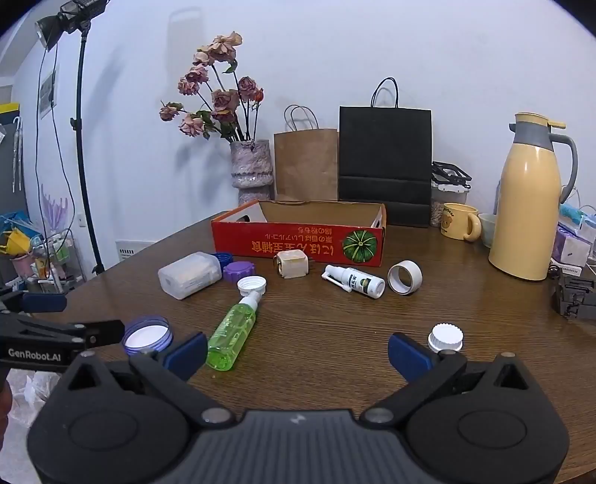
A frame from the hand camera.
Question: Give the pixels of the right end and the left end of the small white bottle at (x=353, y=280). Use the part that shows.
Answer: (x=384, y=289) and (x=323, y=271)

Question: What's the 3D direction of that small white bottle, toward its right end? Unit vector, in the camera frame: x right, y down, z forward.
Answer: [0.65, 0.14, -0.75]

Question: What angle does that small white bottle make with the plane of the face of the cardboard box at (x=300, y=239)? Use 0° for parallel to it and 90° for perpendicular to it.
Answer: 32°

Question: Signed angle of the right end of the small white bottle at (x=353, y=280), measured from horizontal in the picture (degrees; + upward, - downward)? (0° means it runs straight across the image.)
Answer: -17

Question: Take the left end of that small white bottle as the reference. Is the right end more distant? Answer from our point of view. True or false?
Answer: false

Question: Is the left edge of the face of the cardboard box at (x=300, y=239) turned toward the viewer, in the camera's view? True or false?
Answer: false

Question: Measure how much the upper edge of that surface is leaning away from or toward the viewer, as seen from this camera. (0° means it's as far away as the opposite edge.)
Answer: 21° toward

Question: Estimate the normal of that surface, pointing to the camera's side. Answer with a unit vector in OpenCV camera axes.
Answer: [-0.28, 0.35, -0.89]

